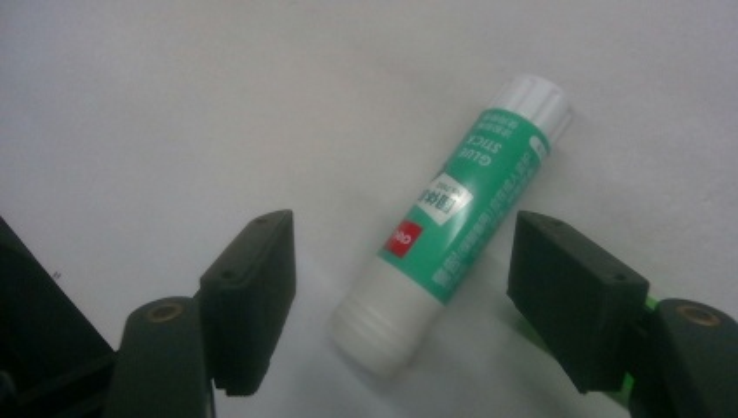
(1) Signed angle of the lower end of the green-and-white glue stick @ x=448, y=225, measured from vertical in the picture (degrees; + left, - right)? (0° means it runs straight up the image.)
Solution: 35
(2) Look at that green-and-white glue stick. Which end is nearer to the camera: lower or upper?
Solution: the lower end
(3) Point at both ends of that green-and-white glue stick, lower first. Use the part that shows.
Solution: x=353, y=358 and x=549, y=82
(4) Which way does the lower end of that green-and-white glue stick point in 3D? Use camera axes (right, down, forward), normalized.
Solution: (-0.59, 0.79, -0.12)
